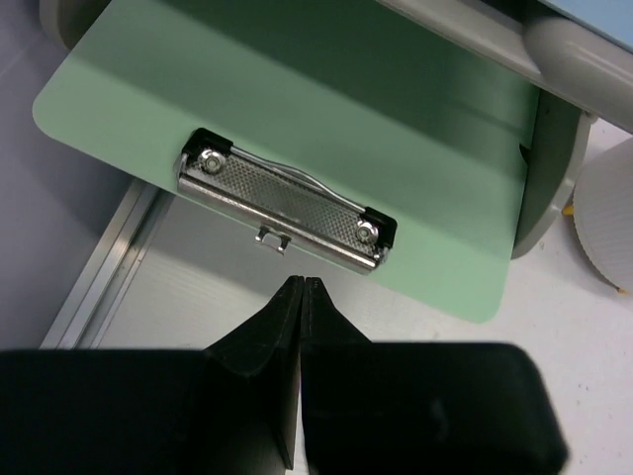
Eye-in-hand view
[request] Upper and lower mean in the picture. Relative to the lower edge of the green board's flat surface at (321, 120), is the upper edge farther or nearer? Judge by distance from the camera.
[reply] farther
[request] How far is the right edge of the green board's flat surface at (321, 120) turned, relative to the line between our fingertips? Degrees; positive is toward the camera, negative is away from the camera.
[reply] -16
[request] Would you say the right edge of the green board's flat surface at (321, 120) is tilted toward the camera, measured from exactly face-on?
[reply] no
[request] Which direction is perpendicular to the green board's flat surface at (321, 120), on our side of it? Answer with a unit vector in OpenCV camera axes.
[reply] (0.26, -0.27, -0.93)
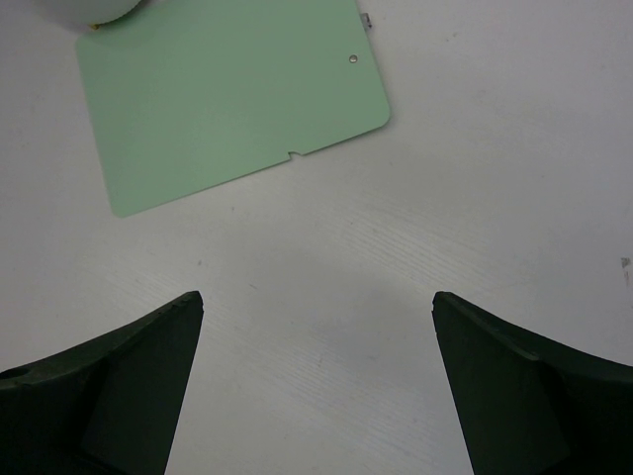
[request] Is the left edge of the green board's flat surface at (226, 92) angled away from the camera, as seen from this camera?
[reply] yes
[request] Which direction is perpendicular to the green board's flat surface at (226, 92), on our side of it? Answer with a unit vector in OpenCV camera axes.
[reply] (-0.17, -0.08, -0.98)
